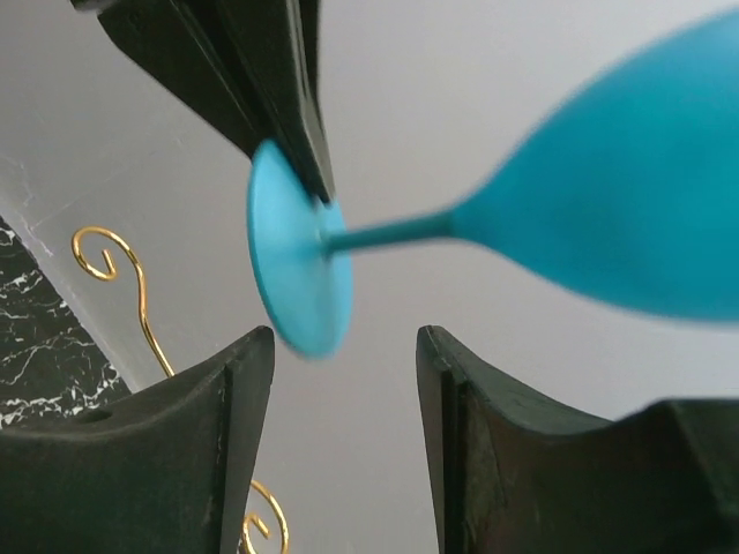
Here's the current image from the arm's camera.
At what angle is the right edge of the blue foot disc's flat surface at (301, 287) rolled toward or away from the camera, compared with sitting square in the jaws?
62° away
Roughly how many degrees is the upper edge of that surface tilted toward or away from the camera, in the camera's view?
6° away
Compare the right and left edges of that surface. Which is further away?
right
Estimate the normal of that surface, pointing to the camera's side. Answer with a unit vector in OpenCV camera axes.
(0.89, -0.08, -0.44)
